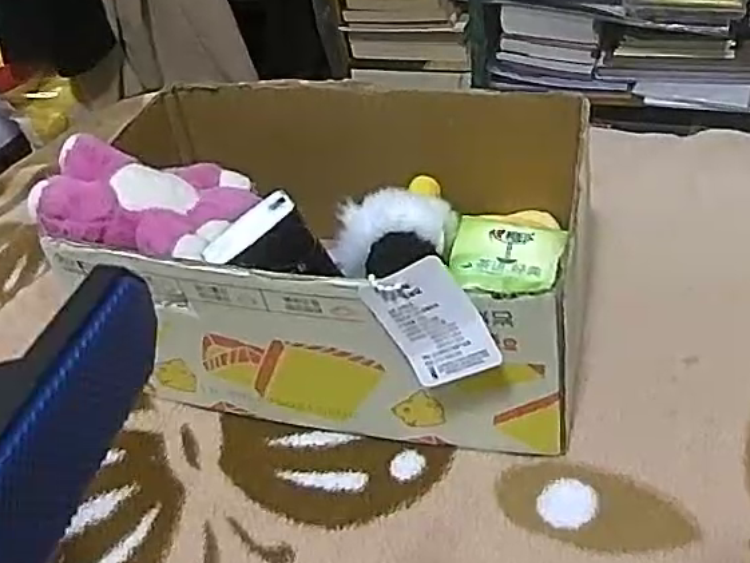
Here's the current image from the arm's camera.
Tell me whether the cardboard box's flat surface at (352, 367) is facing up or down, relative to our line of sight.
Down

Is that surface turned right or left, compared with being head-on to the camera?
Left

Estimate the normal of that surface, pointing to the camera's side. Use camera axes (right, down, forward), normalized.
(-0.26, 0.71, -0.65)

